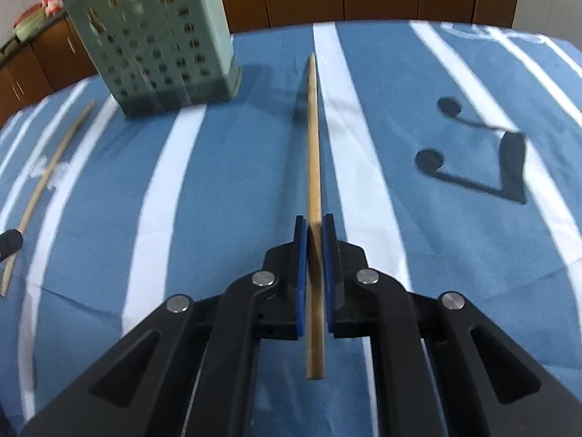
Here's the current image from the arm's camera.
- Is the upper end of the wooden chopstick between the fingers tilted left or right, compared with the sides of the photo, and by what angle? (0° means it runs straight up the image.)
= left by 1 degree
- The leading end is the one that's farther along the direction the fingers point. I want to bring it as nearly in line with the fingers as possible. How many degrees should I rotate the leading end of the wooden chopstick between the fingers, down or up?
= turn it down by 33 degrees
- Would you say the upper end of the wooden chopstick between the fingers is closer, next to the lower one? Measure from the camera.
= no
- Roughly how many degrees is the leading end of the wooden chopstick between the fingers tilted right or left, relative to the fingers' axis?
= left by 1 degree
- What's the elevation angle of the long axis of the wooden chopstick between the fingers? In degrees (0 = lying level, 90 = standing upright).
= 0 degrees
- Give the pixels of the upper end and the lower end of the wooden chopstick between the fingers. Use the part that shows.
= [311, 54] and [317, 379]
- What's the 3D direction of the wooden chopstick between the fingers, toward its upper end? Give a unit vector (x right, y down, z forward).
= [0.04, -0.87, 0.50]
